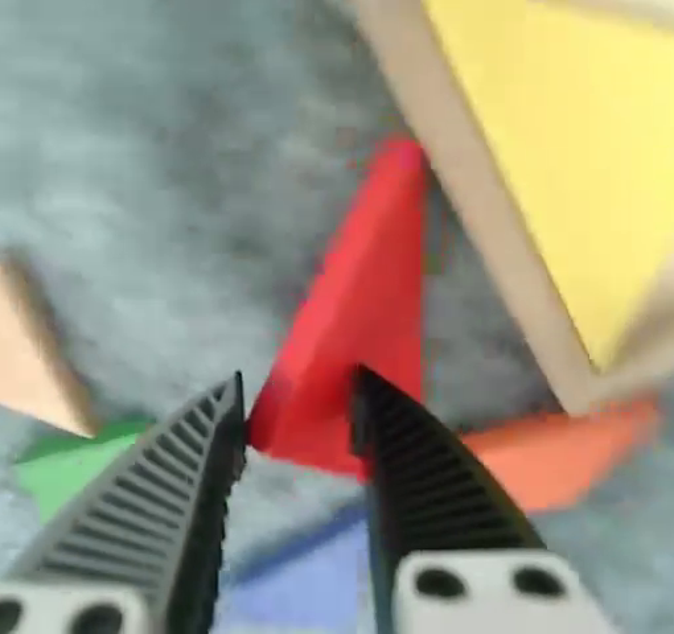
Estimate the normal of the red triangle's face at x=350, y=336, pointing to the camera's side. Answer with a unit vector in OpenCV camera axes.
(0.72, 0.35, -0.60)
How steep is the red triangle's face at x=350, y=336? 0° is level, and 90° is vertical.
42°.
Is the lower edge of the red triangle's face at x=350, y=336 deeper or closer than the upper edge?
Deeper.
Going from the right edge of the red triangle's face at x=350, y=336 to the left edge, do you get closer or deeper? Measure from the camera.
Closer.
